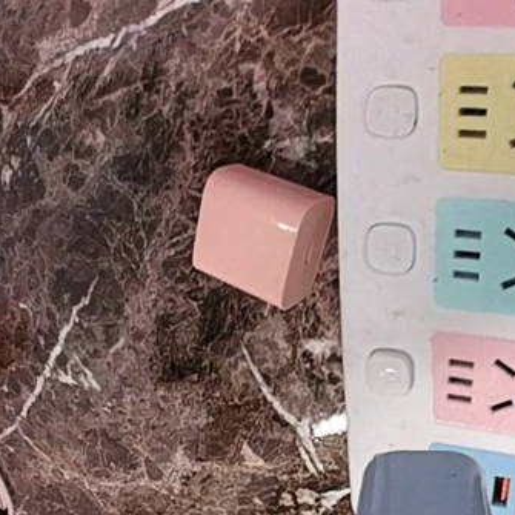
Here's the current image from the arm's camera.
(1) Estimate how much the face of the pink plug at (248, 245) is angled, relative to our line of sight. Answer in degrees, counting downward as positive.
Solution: 15
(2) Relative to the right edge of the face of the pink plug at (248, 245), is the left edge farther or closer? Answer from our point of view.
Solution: farther
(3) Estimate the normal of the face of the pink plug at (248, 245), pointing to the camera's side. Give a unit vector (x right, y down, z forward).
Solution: (-0.53, 0.24, -0.81)
